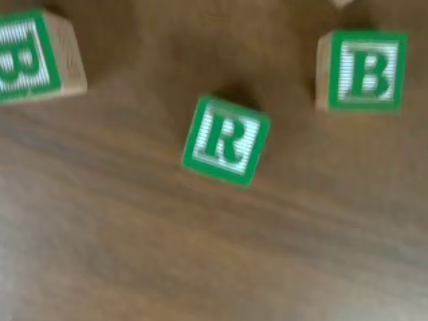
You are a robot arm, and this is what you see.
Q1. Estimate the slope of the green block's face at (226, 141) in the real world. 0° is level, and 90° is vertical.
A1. 1°

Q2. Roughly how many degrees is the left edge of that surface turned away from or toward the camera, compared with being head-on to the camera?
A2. away by 3°

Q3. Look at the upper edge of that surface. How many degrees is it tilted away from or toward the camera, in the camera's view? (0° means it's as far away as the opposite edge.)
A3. toward by 7°

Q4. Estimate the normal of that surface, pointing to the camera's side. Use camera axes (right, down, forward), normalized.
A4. [-0.08, 0.17, -0.98]

